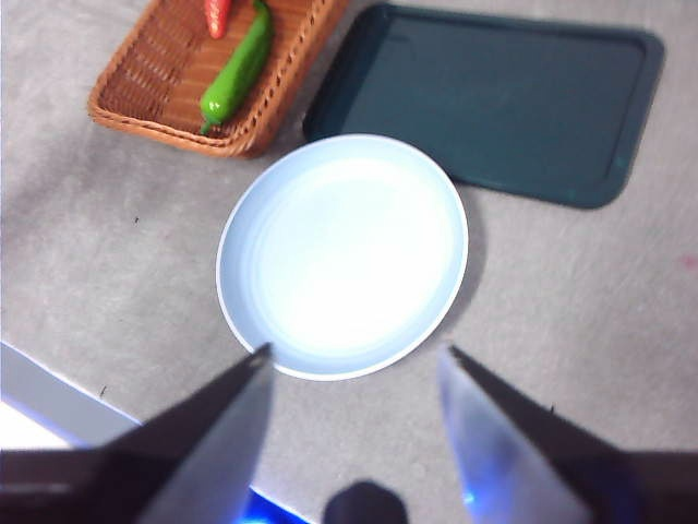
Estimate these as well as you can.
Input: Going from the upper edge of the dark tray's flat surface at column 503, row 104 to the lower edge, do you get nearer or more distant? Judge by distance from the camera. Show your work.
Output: Normal (right, down, forward): (-0.29, -0.36, -0.89)
Result: nearer
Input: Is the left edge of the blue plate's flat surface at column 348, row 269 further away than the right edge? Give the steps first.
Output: Normal (right, down, forward): (-0.28, -0.35, -0.89)
Result: yes
